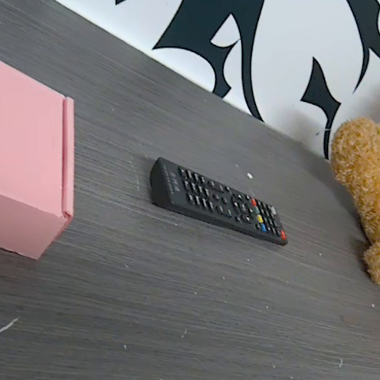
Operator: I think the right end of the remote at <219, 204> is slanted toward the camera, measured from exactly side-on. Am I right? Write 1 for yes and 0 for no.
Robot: 0
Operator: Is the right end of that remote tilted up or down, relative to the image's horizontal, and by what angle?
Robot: 22° down.
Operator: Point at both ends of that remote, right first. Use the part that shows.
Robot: <290, 232> and <149, 176>
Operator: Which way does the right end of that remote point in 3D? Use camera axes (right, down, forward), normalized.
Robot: x=0.68, y=0.26, z=0.68
